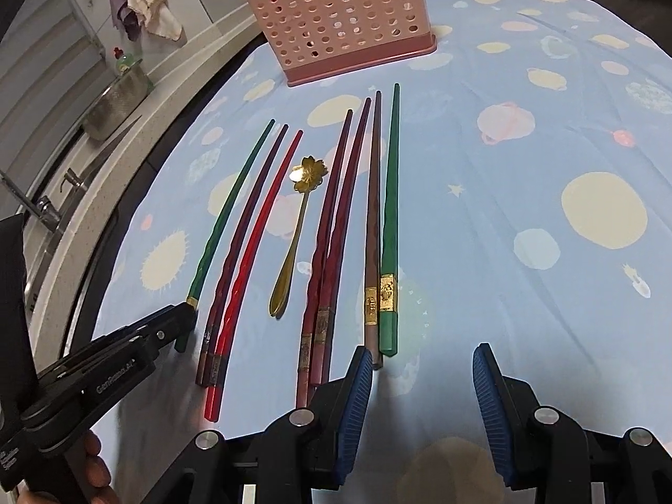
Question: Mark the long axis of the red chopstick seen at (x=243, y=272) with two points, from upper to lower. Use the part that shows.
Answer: (x=301, y=130) and (x=210, y=421)

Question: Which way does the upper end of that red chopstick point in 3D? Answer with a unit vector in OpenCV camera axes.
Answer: [0.18, -0.85, 0.50]

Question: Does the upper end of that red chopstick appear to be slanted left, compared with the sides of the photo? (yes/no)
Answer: no

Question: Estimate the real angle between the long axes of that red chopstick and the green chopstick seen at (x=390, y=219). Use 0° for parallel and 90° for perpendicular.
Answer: 5°

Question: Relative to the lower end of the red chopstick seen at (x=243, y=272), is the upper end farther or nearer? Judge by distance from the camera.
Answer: farther

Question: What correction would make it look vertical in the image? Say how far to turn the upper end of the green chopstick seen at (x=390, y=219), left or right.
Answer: turn it 2° left

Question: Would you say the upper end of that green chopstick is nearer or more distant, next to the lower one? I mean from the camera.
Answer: more distant

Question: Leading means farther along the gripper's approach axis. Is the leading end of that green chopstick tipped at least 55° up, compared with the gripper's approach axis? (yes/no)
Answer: no

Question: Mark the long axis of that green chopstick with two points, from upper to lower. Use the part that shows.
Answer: (x=397, y=83) and (x=388, y=356)

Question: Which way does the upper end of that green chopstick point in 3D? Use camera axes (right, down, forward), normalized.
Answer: [0.11, -0.83, 0.55]

